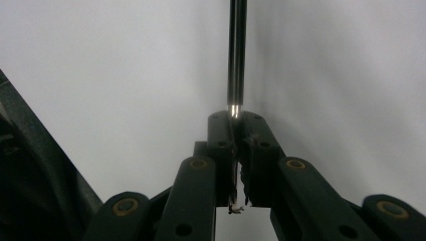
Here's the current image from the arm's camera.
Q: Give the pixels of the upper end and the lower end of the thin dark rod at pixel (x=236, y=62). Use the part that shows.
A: (x=238, y=0) and (x=235, y=117)
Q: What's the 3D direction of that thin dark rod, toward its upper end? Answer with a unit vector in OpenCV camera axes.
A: (0.00, -0.96, -0.29)
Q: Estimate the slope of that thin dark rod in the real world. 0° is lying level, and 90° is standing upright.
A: 11 degrees.
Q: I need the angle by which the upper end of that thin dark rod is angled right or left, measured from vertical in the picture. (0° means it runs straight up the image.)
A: 1 degree right.
